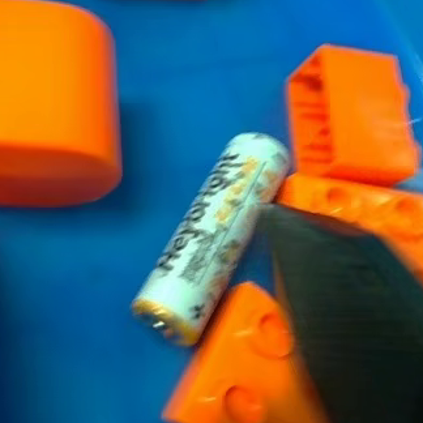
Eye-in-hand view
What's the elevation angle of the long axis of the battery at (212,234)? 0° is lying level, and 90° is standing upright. 2°
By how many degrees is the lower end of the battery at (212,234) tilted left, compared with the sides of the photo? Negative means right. 27
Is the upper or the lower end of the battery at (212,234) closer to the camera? the lower end
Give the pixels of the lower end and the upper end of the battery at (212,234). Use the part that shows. (161,332) and (263,133)
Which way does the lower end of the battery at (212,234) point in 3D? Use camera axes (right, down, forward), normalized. (-0.39, 0.78, -0.50)
